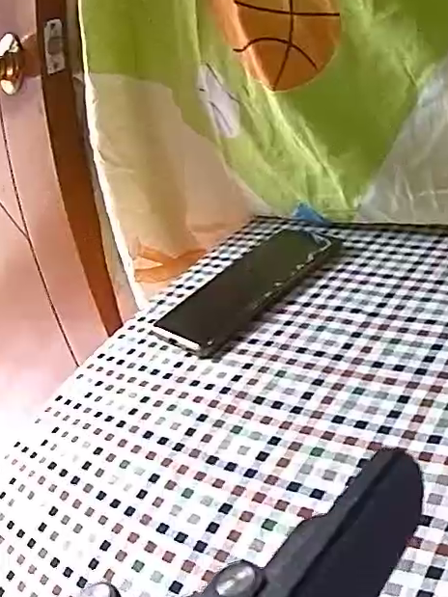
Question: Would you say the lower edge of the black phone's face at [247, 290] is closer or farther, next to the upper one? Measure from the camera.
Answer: closer

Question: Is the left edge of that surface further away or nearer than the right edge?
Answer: further away

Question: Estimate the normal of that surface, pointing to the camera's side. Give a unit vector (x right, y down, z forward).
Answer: (-0.31, -0.84, -0.45)

